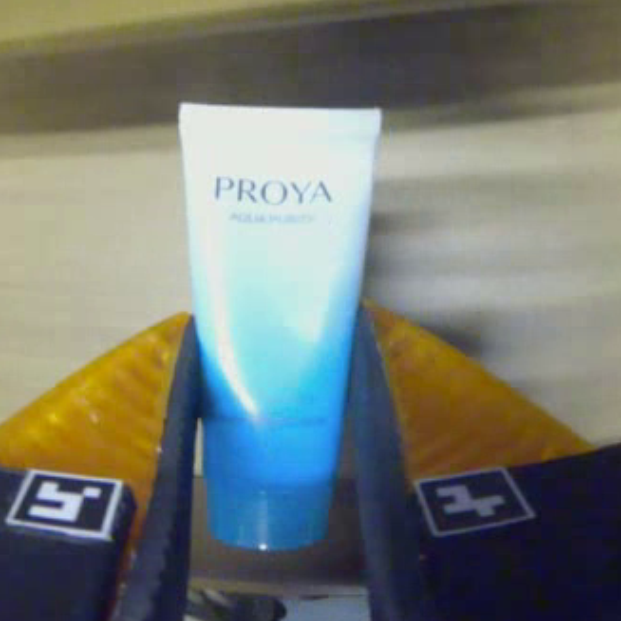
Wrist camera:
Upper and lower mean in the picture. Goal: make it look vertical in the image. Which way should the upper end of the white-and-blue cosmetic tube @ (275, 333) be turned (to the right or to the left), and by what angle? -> Turn it to the left by 2 deg.
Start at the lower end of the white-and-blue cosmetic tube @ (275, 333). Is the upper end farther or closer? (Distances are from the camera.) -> Closer.
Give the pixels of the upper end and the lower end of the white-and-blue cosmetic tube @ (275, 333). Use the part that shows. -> (284, 107) and (267, 550)
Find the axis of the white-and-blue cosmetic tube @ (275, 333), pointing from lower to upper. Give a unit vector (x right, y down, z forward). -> x=0.04, y=-0.93, z=-0.35
